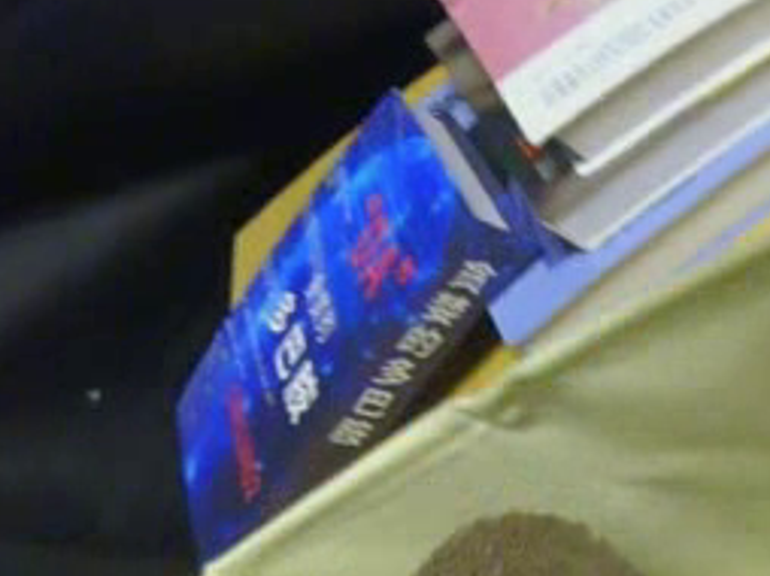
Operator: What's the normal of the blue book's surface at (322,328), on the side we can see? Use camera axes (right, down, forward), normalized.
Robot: x=-0.82, y=-0.31, z=-0.48
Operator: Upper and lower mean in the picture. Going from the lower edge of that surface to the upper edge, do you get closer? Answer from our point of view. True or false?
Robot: false
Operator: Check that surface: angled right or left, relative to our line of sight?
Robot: left
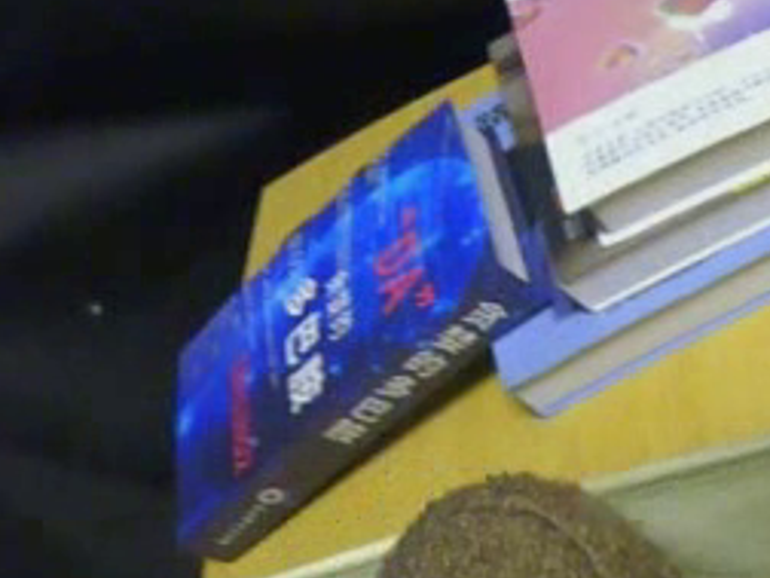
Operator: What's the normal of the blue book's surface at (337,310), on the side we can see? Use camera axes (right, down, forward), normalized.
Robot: x=-0.75, y=-0.41, z=-0.52
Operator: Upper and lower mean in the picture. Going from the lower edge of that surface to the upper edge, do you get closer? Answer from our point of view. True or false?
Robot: false
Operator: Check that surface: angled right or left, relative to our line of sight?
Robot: left
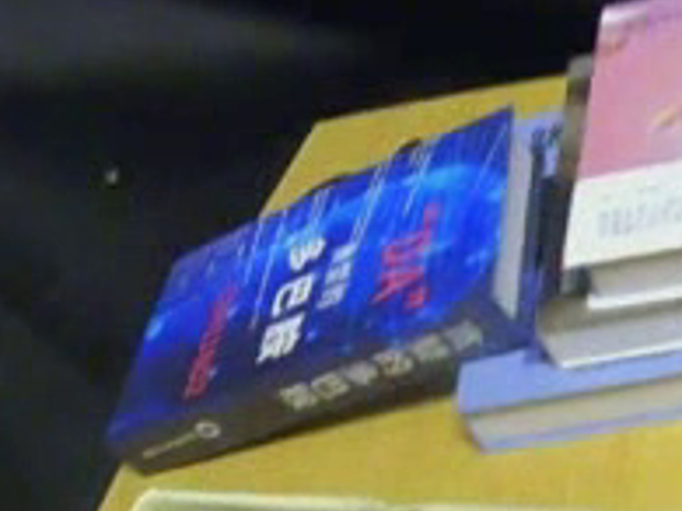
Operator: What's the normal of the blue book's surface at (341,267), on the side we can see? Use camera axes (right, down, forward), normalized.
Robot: x=-0.60, y=-0.64, z=-0.49
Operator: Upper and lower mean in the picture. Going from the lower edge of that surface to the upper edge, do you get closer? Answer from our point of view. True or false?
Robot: false
